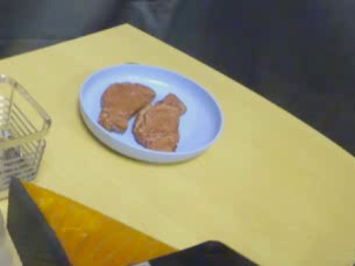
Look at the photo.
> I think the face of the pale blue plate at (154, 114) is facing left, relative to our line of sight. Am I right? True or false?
false
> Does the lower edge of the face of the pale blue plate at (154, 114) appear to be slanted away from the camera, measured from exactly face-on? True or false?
false
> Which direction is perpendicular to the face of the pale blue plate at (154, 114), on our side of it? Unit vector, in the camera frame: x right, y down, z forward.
[0.39, -0.69, -0.61]
